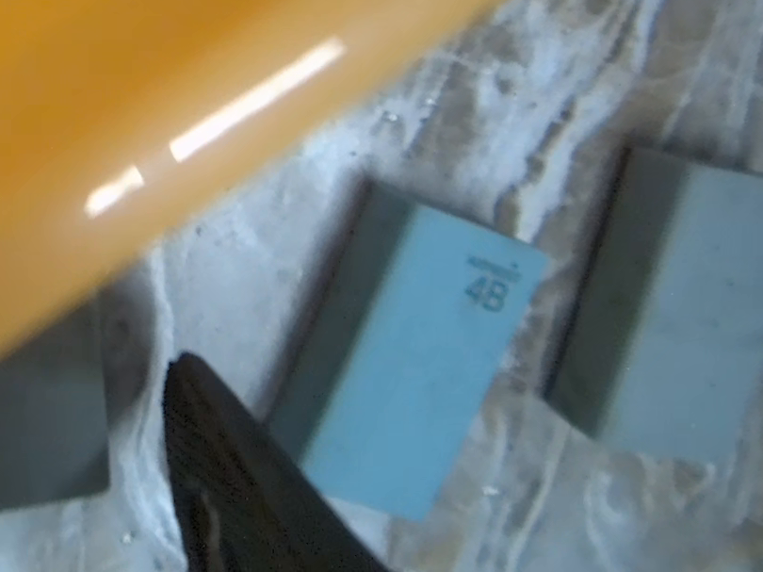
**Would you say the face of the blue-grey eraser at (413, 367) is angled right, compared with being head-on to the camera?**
Yes.

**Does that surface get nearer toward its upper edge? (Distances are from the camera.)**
Yes.

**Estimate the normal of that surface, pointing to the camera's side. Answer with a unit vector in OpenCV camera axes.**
x=0.56, y=0.42, z=-0.71

